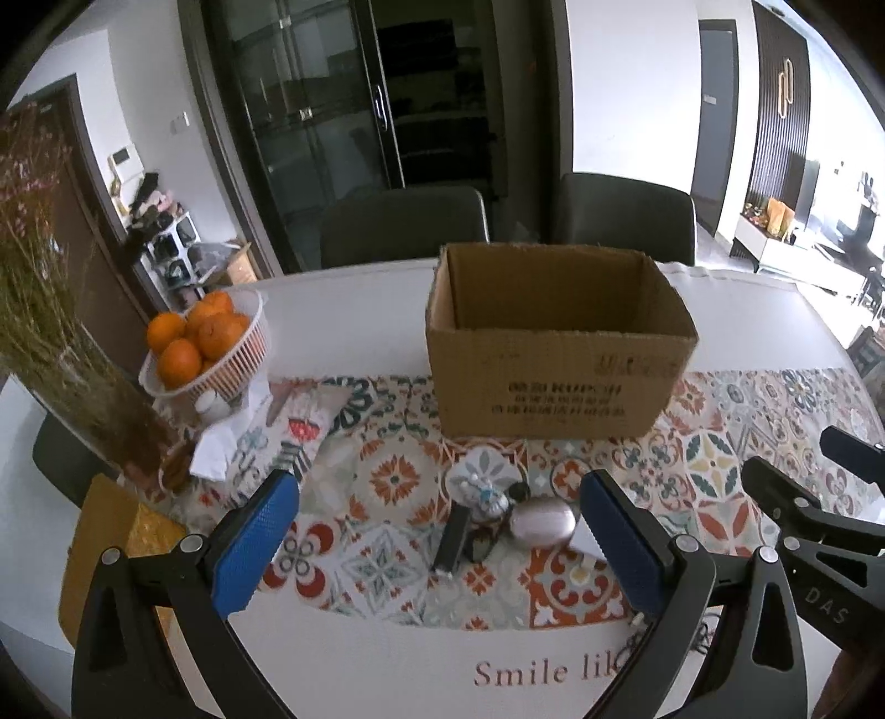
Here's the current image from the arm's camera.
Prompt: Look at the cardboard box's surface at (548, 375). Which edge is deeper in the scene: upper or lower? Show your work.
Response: Normal (right, down, forward): x=-0.14, y=0.72, z=-0.68
Result: Lower.

